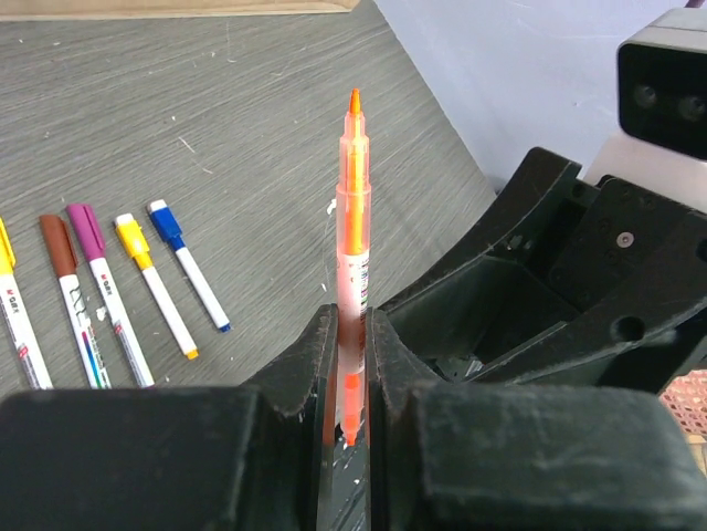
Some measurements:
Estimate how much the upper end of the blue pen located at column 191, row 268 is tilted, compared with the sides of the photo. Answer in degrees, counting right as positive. -30
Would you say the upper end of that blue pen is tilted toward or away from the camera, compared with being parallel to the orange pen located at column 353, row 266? Away.
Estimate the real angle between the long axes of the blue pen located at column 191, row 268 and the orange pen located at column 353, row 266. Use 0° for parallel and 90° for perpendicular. 35 degrees.
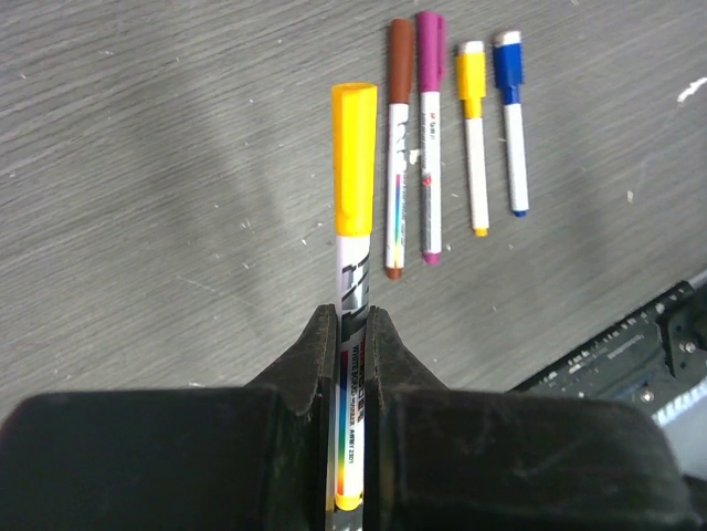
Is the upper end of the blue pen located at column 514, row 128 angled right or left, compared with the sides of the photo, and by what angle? 5 degrees left.
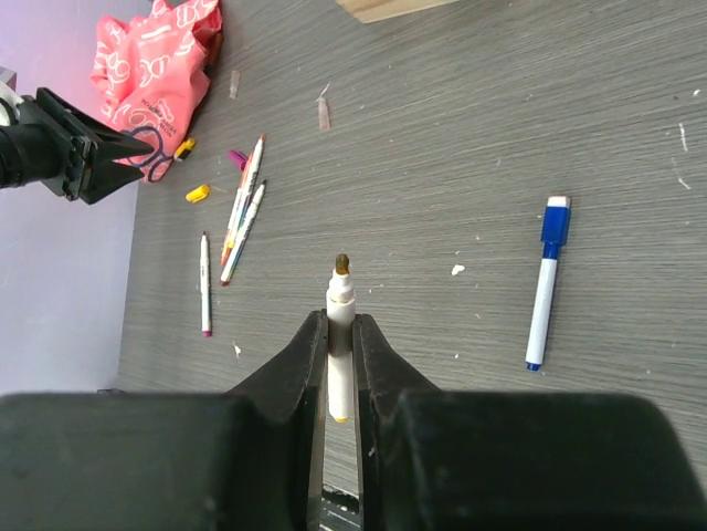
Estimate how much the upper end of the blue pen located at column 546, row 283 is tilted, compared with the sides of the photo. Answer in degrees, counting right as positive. 9
